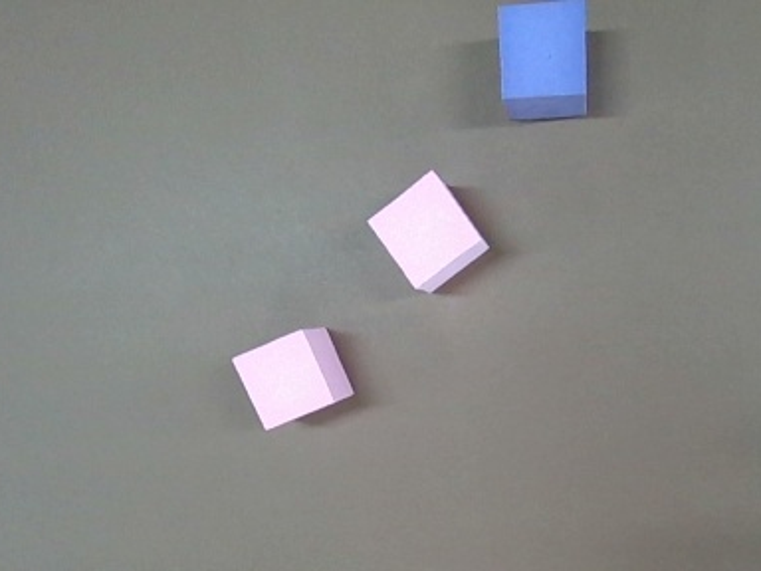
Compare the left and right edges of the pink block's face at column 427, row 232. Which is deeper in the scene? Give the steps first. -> Normal (right, down, forward): (-0.23, -0.03, -0.97)
Result: left
